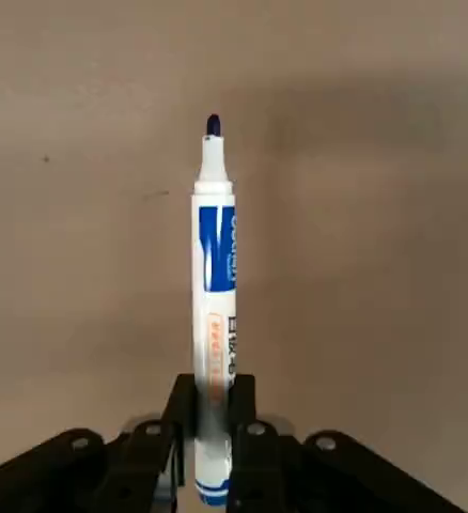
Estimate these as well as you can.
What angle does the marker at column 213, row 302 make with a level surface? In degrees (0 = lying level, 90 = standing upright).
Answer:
12 deg
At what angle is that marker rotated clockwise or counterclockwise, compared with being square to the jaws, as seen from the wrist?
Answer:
1 deg clockwise
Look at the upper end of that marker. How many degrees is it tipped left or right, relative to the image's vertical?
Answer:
0 deg
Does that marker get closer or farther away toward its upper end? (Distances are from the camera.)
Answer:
Closer
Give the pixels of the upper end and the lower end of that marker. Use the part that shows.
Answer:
column 214, row 114 and column 212, row 505
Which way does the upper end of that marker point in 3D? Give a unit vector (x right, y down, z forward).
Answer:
(0.01, -1.00, -0.09)
